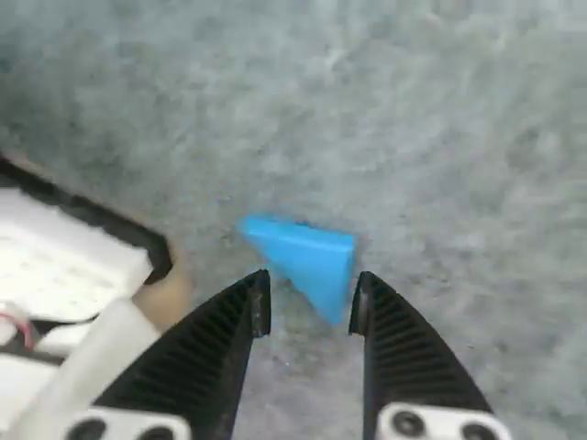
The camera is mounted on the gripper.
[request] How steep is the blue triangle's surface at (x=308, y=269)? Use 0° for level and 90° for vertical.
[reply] 6°.
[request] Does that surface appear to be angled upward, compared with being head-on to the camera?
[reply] No.
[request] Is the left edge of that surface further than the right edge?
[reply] Yes.
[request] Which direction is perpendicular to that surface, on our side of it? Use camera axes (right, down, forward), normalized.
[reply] x=-0.24, y=0.58, z=-0.78
